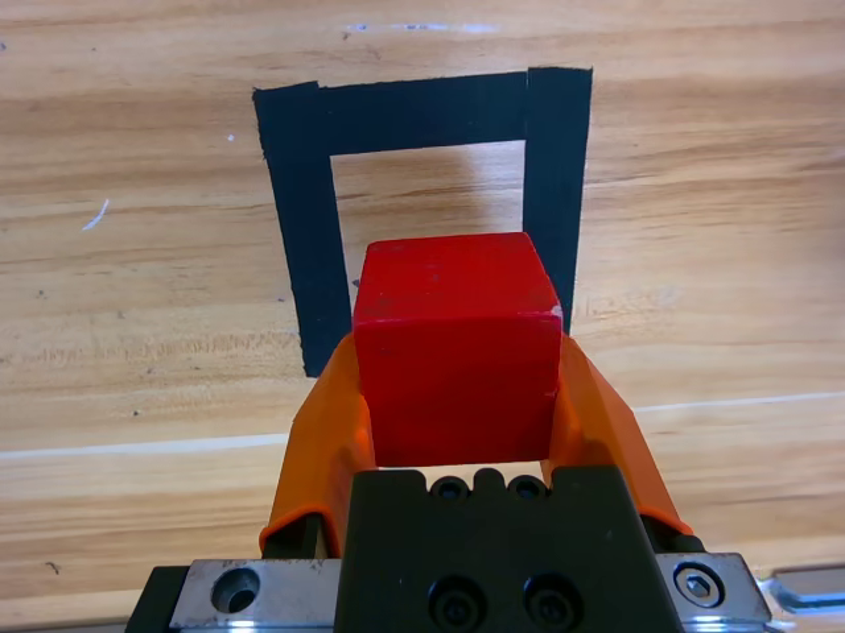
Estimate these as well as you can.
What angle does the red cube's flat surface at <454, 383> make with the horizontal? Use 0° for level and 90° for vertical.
3 degrees
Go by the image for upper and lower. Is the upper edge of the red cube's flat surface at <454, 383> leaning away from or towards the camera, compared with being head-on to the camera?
towards
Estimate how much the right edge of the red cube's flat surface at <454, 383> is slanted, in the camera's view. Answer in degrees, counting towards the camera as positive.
-4
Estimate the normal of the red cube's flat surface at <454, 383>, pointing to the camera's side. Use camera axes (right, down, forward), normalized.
(0.00, 0.48, -0.88)
